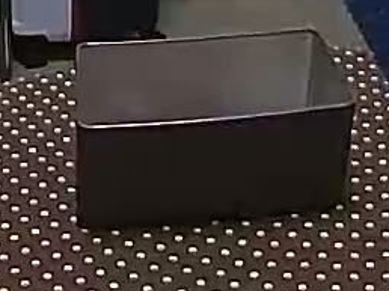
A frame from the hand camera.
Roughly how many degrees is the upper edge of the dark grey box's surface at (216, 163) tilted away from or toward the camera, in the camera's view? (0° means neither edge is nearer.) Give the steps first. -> Normal (right, down, forward): (0.14, 0.55, -0.82)
Result: 35° toward the camera
